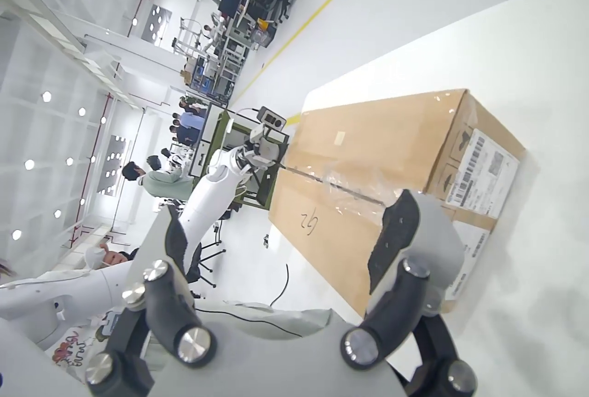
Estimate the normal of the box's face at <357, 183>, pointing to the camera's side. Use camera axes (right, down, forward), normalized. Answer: [-0.85, -0.19, -0.49]
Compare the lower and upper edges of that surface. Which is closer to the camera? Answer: the lower edge
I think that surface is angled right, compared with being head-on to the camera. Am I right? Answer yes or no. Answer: no
